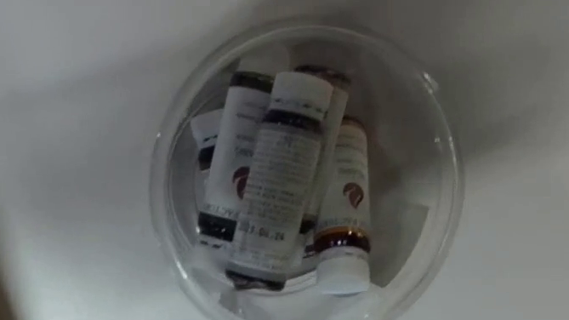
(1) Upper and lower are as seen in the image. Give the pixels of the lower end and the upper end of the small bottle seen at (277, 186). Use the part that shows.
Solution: (255, 291) and (301, 72)
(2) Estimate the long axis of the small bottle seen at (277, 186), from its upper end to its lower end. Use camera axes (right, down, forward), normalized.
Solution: x=-0.21, y=0.98, z=-0.08
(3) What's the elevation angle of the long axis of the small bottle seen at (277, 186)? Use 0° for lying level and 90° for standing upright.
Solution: 1 degree.
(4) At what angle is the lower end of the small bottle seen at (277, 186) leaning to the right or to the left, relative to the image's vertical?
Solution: 12 degrees to the left.
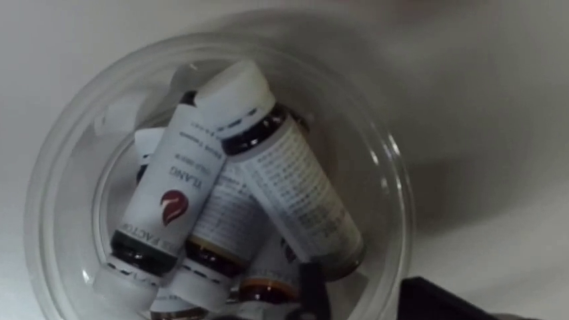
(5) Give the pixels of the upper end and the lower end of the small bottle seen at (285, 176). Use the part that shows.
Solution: (214, 77) and (353, 270)
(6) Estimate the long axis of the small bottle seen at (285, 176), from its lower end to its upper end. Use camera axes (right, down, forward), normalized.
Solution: x=-0.57, y=-0.79, z=-0.21
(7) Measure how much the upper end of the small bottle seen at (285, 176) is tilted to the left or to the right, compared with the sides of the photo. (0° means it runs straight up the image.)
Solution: 36 degrees to the left.
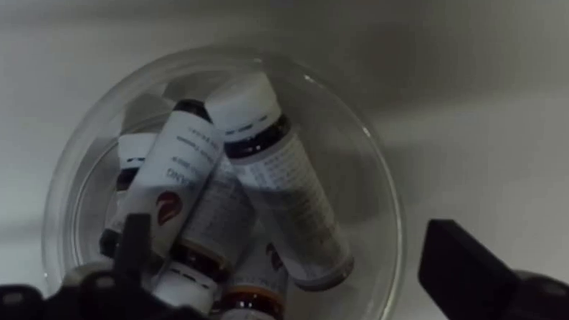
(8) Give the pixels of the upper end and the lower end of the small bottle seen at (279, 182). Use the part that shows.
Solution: (229, 80) and (331, 287)
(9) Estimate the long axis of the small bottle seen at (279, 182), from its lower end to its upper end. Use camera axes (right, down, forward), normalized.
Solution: x=-0.41, y=-0.86, z=-0.30
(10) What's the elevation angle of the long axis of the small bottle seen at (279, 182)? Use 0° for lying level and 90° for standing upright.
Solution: 11 degrees.
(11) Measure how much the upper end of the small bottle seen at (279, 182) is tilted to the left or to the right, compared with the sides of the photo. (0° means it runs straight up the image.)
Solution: 26 degrees to the left.
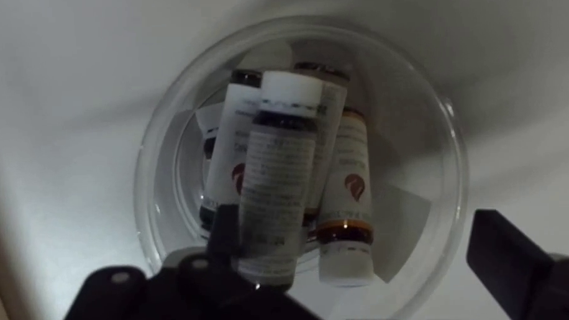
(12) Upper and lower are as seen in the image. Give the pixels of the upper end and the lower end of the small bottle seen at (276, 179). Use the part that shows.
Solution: (292, 72) and (260, 286)
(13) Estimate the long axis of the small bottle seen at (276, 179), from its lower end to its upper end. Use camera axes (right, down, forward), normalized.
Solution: x=0.15, y=-0.99, z=-0.02
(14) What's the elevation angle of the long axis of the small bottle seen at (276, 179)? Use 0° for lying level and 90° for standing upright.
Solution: 2 degrees.
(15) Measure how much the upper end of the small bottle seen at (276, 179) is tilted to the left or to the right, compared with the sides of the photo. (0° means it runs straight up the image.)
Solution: 9 degrees to the right.
